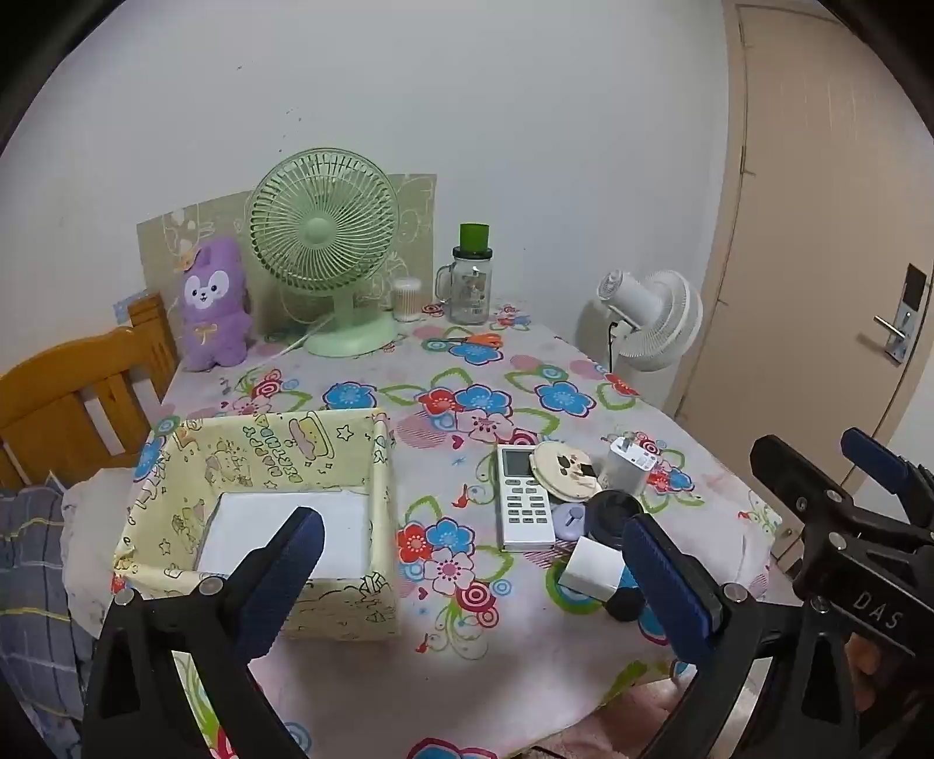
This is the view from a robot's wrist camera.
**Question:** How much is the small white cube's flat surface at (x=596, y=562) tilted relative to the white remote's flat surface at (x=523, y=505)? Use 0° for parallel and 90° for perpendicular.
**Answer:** 1°

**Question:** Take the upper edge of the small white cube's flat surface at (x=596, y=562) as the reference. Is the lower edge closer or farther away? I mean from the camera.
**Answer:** closer

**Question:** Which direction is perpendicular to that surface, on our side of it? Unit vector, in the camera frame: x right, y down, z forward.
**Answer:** x=0.06, y=-0.85, z=-0.53

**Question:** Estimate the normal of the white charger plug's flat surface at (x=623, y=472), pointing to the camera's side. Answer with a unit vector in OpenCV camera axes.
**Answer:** x=-0.72, y=0.32, z=-0.62

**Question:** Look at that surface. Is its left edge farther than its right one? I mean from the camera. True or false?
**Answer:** true

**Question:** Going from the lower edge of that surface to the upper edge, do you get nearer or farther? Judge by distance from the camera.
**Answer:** nearer

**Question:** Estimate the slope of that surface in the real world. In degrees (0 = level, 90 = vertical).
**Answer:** 89°

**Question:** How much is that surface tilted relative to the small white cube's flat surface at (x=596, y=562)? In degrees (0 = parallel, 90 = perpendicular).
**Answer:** 89°

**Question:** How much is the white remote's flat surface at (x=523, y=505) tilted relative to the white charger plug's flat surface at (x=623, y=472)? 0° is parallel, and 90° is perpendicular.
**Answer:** 89°

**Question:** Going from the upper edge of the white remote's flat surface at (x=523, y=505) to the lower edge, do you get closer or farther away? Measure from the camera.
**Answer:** closer

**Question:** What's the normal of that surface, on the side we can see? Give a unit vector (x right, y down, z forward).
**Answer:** x=0.04, y=-0.85, z=-0.52

